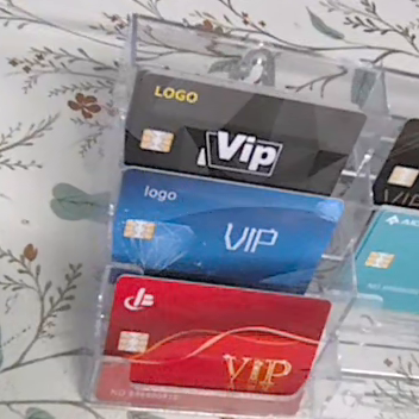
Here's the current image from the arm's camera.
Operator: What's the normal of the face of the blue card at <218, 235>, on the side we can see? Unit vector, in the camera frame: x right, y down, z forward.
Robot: [0.09, 0.64, -0.76]
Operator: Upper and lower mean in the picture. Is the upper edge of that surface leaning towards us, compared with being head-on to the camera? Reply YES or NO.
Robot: YES
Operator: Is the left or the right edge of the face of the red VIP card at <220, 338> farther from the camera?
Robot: right
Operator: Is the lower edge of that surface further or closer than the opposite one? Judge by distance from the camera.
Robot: further
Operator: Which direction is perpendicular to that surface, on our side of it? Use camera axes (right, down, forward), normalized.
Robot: [0.15, 0.45, -0.88]
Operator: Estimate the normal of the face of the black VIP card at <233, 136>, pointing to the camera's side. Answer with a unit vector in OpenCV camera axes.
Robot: [0.08, 0.67, -0.74]
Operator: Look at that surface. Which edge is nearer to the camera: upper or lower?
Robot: upper
